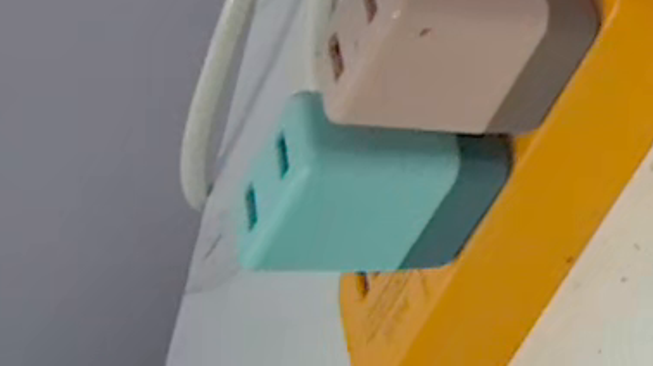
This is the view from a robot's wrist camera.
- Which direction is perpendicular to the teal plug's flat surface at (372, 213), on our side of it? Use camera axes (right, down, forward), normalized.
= [0.15, 0.68, -0.71]
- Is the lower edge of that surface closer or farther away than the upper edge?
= Farther away
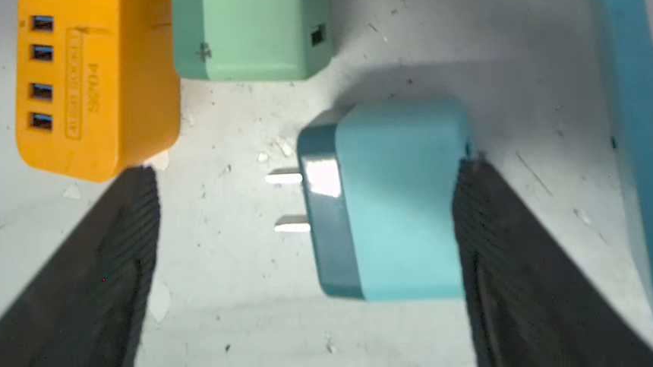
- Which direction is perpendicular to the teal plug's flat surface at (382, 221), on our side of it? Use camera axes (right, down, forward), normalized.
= [-0.36, 0.35, -0.86]
